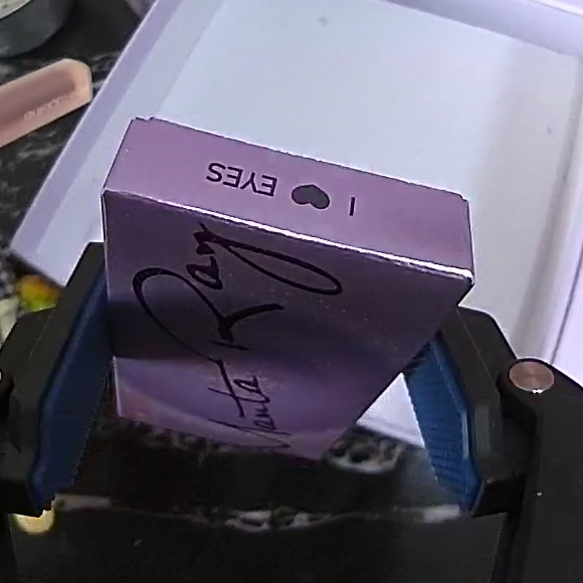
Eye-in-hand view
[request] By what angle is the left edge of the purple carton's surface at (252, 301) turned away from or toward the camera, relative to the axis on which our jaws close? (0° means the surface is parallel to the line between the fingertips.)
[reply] 13° away.
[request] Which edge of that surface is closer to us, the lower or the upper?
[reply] Upper.
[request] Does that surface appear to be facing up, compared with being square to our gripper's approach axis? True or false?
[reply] False.
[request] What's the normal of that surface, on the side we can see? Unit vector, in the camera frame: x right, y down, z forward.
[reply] (-0.18, 0.79, -0.59)
